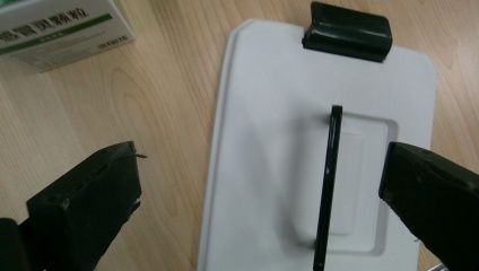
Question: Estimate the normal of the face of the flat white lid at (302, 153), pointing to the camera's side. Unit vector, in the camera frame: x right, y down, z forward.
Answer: [0.17, 0.01, -0.99]

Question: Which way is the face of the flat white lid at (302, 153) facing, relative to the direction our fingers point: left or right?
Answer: right

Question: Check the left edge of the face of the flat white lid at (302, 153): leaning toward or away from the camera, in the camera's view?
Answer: toward

